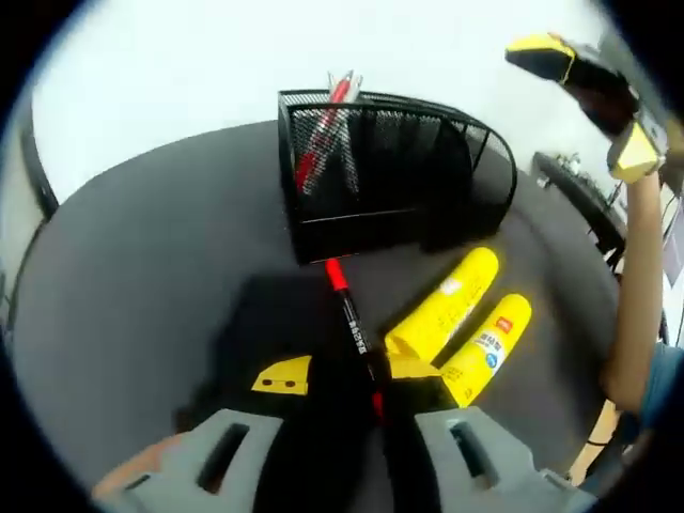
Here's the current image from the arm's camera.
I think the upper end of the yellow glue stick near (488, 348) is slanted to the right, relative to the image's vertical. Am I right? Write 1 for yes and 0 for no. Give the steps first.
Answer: Ends: upper (524, 297); lower (446, 394)
Result: 1
